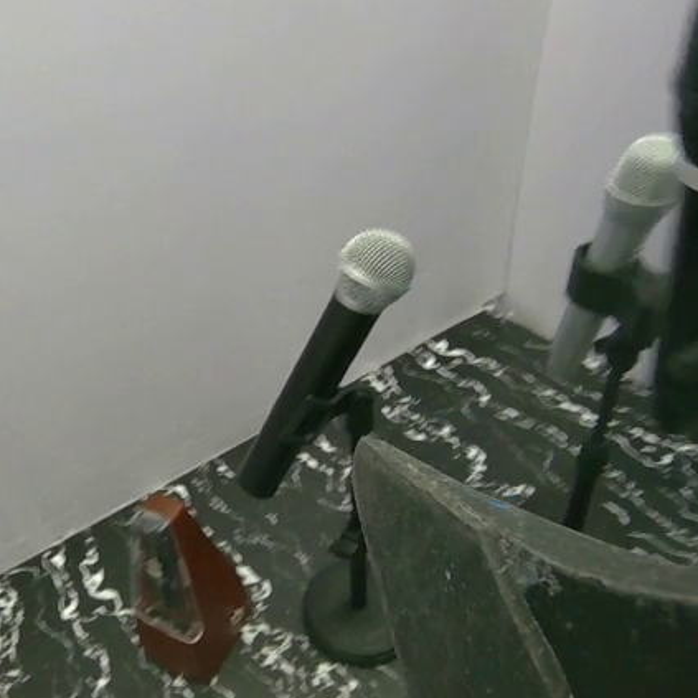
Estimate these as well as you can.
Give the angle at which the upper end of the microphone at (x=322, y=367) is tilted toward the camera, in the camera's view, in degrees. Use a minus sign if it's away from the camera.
29

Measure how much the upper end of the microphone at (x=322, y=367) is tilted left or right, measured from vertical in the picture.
29° right

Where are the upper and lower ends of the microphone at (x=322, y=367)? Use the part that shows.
(x=396, y=233) and (x=251, y=494)

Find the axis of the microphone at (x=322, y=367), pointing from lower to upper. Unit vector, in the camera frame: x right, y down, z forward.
(0.44, -0.79, -0.42)

